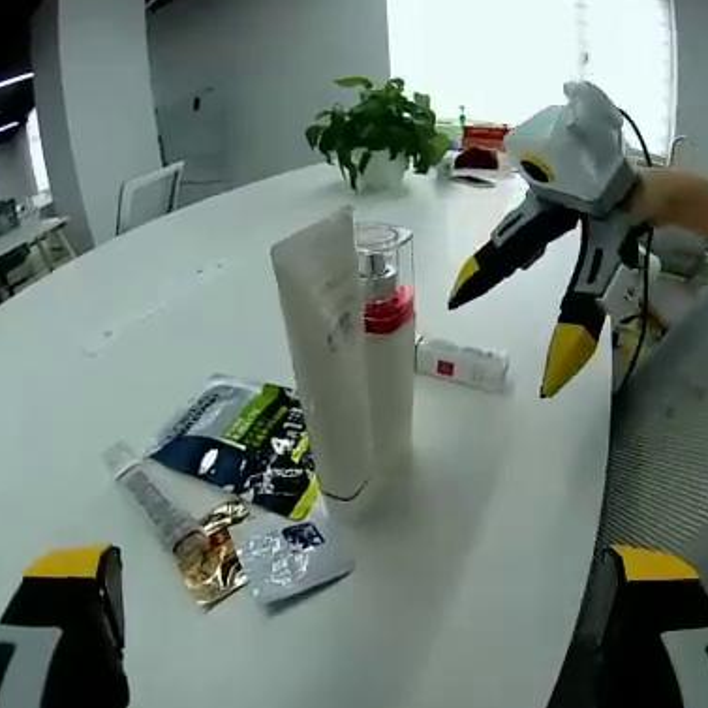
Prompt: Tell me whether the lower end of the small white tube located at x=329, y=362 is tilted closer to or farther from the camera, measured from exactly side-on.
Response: Farther from the camera

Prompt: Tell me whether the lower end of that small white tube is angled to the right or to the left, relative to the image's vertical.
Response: To the right

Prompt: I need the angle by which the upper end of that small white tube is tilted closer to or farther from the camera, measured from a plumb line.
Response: Farther from the camera by 2 deg

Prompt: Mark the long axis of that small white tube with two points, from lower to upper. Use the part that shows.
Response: x=352, y=512 and x=309, y=211

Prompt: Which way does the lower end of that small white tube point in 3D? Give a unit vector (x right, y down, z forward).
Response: x=0.08, y=0.84, z=0.54

